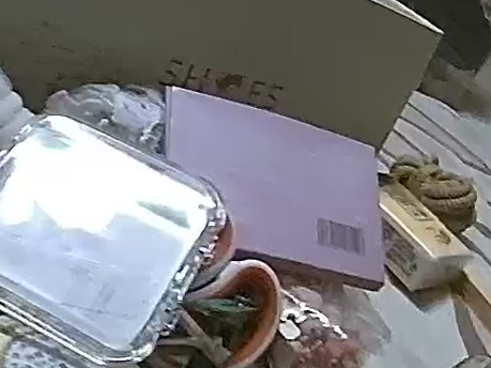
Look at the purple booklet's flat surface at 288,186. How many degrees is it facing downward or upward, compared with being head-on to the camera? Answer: up by 30°
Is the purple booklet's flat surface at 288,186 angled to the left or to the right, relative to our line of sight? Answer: right
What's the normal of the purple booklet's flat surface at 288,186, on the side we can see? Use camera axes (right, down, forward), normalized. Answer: [0.42, -0.45, -0.79]
